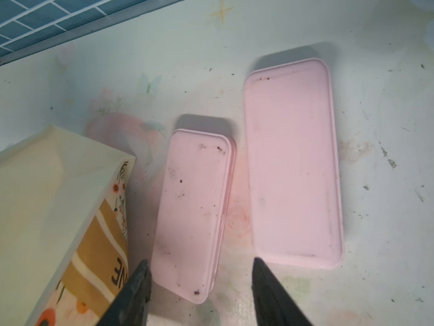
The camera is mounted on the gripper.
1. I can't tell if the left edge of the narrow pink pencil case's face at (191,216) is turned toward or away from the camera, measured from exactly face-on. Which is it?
away
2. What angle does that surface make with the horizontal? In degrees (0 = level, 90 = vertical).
2 degrees
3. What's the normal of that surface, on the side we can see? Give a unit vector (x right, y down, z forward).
[-0.27, 0.02, -0.96]
